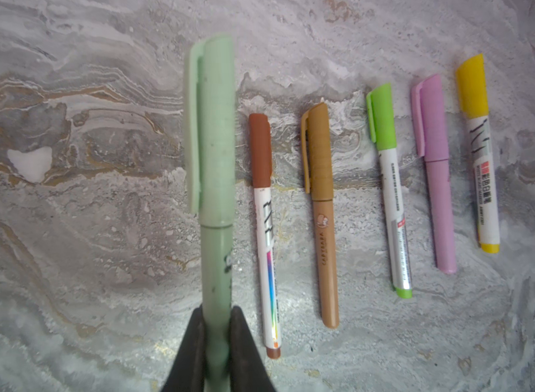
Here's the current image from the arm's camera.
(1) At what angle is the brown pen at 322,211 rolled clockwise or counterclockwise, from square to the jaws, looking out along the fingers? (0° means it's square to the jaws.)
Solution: 7 degrees CCW.
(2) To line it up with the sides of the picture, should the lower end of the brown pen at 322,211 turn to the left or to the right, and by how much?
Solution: Turn it 5 degrees left.
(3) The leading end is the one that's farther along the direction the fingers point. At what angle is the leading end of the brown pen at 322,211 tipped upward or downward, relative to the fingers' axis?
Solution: 65 degrees up.
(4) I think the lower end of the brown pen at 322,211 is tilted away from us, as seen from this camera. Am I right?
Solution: Yep.
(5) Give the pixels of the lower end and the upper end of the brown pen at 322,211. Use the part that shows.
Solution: 332,328 and 312,104
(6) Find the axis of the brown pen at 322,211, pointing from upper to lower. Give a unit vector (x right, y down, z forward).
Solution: (0.10, 0.99, 0.08)
